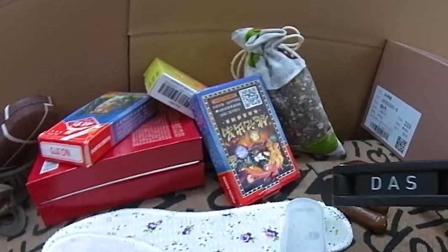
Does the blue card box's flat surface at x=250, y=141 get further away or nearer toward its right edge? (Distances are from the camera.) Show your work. Normal (right, down, forward): x=0.39, y=-0.24, z=-0.89
Result: further away
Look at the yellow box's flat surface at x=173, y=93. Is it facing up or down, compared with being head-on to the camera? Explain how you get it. Normal (right, down, forward): x=0.24, y=0.41, z=-0.88
Result: down
